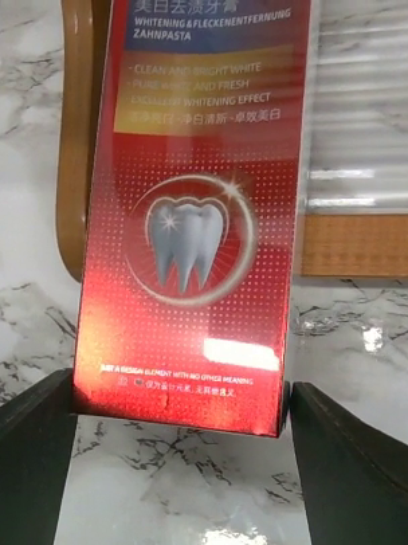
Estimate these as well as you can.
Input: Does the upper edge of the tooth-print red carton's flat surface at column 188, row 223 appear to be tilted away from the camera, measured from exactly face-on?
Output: yes
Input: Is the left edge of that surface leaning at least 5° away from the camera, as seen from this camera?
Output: yes
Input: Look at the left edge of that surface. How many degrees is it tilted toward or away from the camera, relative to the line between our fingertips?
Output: 11° away
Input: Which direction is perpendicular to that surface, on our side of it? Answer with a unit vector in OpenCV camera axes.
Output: x=-0.20, y=-0.16, z=-0.97
